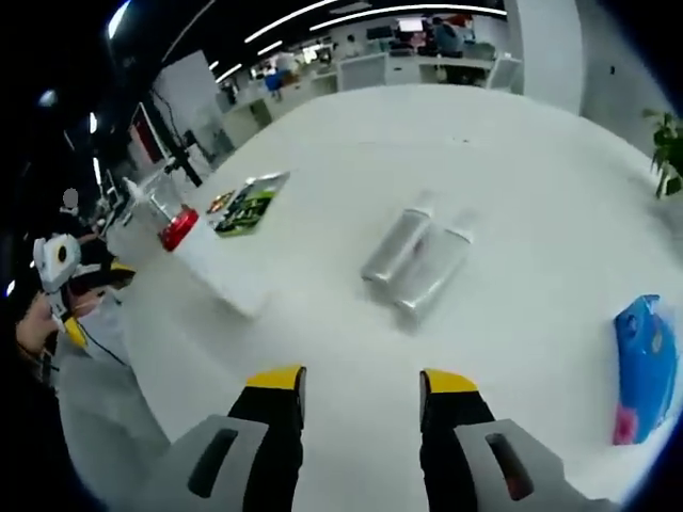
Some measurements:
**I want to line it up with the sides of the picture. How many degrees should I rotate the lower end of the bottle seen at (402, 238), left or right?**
turn it right by 36°

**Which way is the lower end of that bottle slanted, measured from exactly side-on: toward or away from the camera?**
toward the camera

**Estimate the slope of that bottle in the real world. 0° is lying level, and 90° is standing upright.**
0°

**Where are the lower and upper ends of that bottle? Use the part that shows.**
(369, 282) and (434, 193)

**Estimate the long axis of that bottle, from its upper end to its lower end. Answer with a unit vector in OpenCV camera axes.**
(-0.61, 0.72, -0.33)

